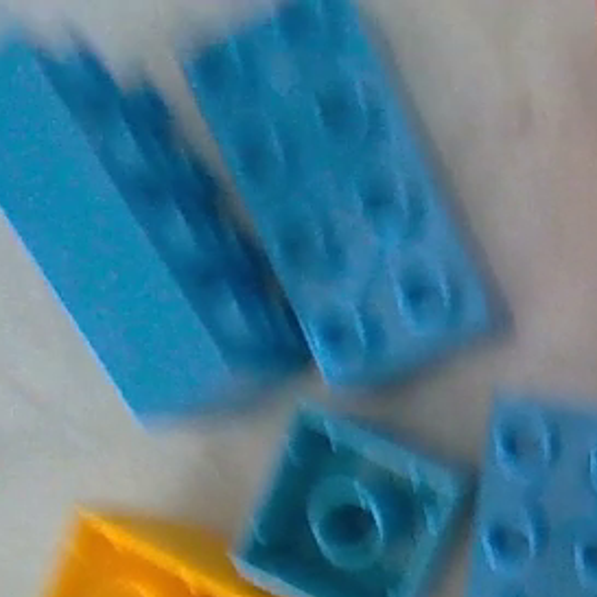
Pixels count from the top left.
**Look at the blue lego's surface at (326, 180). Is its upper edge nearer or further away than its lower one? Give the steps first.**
Normal (right, down, forward): [-0.41, -0.10, -0.91]
Result: Further away

